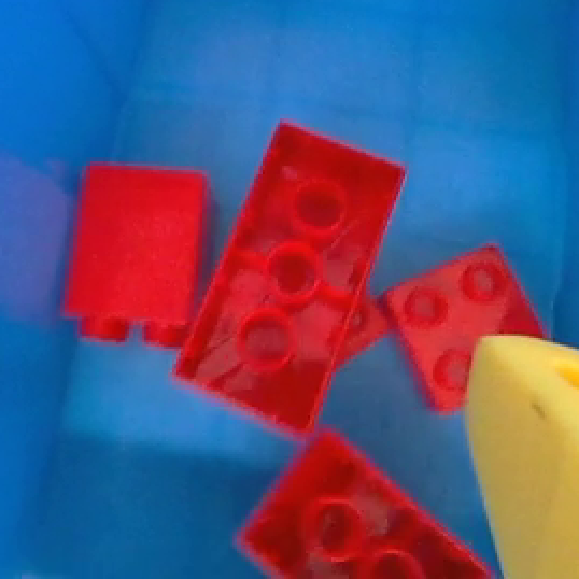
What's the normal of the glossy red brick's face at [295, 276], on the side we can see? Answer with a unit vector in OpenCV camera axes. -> [-0.04, -0.07, -1.00]
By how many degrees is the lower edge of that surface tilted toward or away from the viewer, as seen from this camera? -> 5° toward
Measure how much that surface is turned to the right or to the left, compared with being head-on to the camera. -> 2° left
